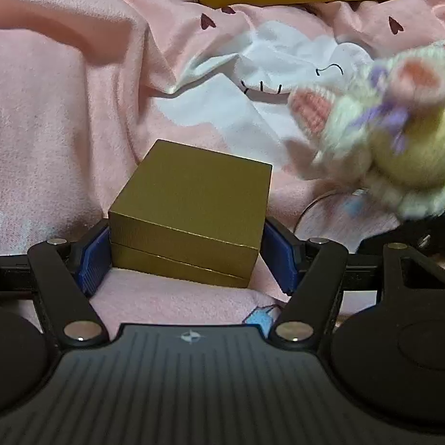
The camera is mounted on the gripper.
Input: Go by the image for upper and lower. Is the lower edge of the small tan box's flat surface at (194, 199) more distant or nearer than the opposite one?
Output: Nearer
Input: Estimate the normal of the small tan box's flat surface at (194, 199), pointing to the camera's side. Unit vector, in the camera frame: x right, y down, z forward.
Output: (0.16, -0.65, -0.74)
